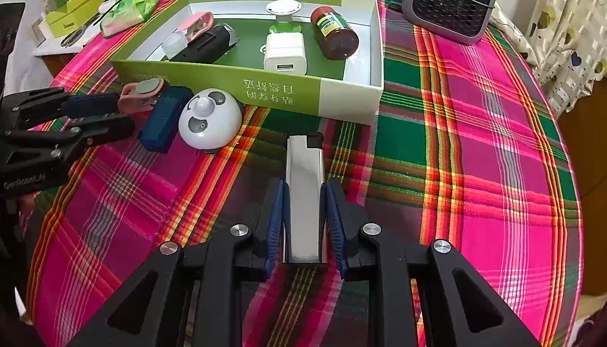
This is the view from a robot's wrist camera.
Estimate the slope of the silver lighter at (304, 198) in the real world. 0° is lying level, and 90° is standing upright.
3°.
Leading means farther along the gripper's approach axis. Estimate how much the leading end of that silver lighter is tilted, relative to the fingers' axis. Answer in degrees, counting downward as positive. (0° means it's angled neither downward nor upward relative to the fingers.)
-40
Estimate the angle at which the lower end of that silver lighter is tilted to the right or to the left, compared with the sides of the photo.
0°.
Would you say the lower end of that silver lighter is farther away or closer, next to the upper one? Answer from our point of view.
Closer.
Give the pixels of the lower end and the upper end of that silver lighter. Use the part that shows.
(304, 264) and (304, 132)
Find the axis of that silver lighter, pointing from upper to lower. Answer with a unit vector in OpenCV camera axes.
[0.00, 0.92, -0.40]
